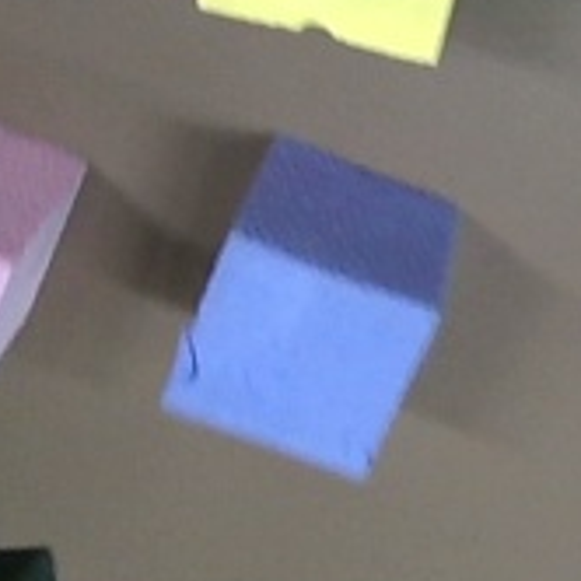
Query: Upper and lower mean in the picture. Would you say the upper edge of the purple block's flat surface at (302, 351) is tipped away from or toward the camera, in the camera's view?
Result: Toward.
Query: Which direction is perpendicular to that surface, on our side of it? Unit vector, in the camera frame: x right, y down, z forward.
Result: [-0.20, 0.53, -0.82]
